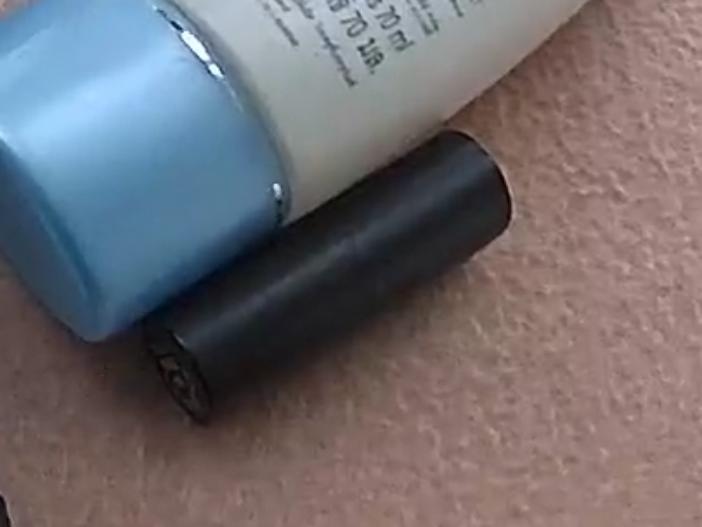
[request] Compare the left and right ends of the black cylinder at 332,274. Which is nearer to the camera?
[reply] left
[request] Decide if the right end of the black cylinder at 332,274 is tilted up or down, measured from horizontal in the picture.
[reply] up
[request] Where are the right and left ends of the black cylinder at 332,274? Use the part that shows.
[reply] 496,164 and 163,379
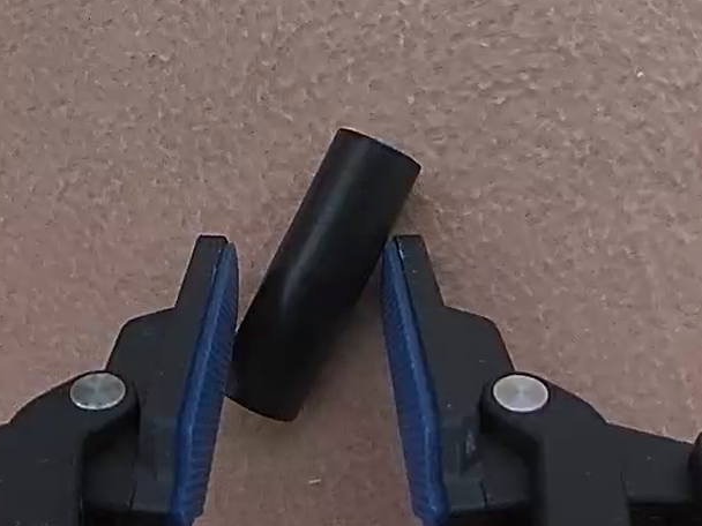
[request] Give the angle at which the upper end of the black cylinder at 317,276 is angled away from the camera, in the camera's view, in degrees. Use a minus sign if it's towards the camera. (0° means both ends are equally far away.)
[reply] -6
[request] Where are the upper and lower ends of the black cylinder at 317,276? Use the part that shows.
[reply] 381,142 and 250,409
